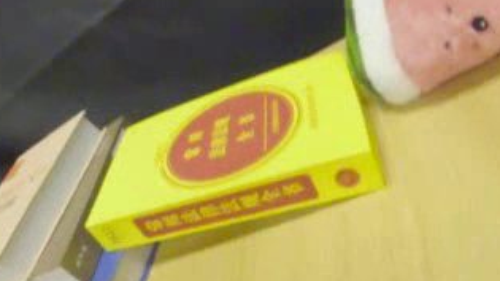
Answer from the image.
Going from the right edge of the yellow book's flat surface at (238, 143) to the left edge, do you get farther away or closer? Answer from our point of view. farther away
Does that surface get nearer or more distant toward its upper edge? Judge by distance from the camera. more distant
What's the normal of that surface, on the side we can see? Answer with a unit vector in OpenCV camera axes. (-0.44, -0.73, -0.52)
